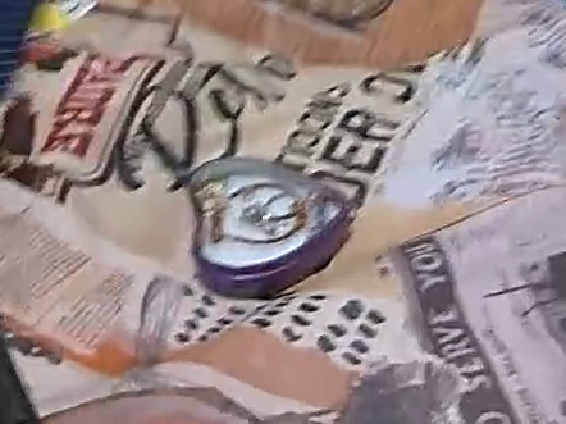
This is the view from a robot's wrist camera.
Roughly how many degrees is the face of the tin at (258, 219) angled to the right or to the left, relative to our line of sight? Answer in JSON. {"direction": "left", "degrees": 3}
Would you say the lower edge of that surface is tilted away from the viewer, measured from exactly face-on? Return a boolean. False
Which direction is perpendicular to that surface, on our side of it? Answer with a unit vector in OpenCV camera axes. [-0.02, -0.64, -0.76]
